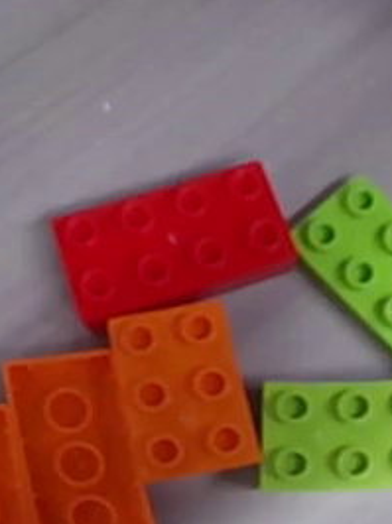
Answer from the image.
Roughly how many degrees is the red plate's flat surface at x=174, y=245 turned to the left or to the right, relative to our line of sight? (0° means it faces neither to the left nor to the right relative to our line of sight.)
3° left.
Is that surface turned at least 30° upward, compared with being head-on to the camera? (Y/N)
N
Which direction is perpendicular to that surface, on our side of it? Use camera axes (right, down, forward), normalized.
[-0.02, -0.22, -0.97]
